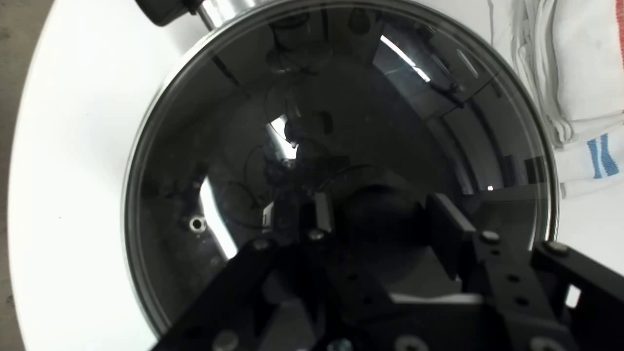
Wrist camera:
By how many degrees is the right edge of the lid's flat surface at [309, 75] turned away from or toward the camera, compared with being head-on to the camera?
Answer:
away by 4°
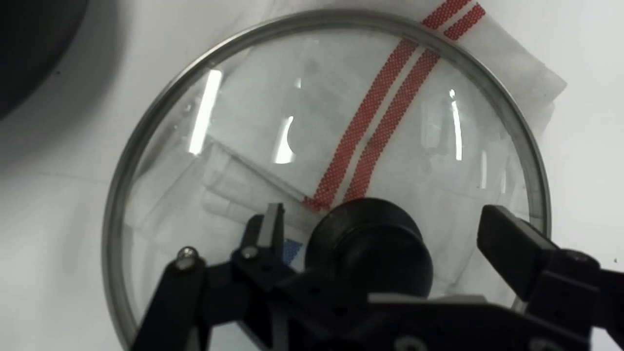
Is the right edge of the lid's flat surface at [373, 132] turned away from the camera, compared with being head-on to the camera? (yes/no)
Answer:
yes
